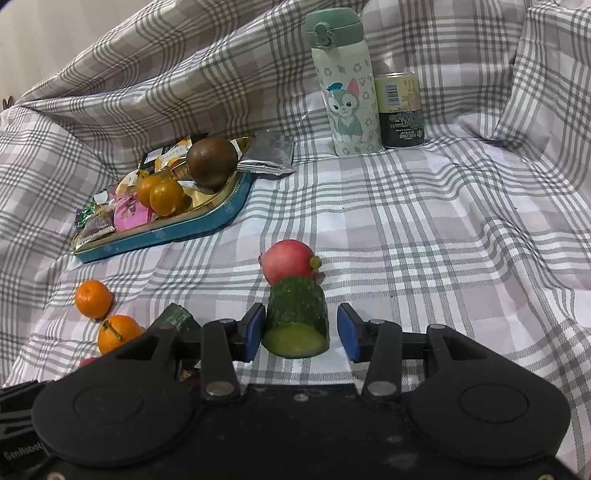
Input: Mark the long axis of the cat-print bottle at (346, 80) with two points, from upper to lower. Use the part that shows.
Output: (330, 7) and (358, 154)
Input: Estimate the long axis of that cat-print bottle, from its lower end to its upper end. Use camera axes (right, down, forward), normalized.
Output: (-0.26, -0.63, -0.73)
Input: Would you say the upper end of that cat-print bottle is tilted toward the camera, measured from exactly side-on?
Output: Yes
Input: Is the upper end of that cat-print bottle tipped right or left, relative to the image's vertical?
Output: Left
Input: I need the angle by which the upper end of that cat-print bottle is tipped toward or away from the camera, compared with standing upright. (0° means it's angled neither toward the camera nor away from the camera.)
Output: 7° toward
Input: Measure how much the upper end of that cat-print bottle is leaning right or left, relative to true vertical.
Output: 1° right
